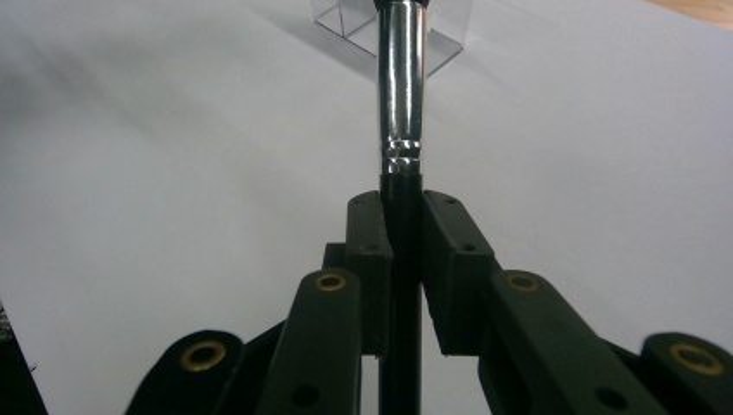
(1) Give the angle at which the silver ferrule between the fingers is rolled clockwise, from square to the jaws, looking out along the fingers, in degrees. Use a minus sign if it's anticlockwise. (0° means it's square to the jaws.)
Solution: 0
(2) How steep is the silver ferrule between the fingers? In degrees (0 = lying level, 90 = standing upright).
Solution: 36°.
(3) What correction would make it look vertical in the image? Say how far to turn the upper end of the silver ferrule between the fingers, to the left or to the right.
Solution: Turn it 1° left.
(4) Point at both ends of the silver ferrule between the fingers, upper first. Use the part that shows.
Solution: (403, 2) and (401, 173)
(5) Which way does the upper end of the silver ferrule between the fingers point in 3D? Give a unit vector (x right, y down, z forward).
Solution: [0.00, -1.00, -0.09]
